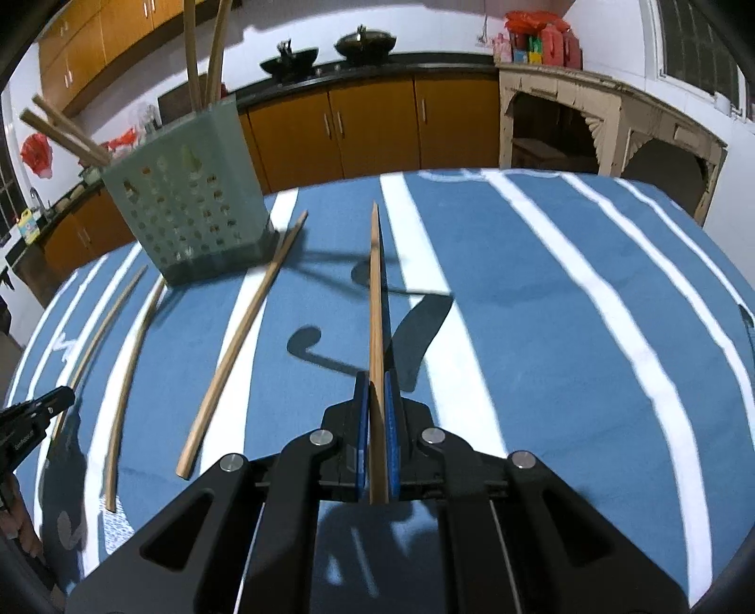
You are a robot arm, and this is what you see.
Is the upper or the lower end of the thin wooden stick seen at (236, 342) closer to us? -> the lower end
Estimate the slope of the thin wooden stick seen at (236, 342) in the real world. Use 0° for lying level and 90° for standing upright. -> 0 degrees
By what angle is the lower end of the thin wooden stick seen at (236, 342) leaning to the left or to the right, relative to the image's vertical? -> 25 degrees to the left
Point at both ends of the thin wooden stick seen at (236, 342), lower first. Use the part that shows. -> (183, 478) and (308, 212)
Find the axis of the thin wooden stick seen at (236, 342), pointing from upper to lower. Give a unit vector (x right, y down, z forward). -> x=-0.13, y=0.73, z=-0.67
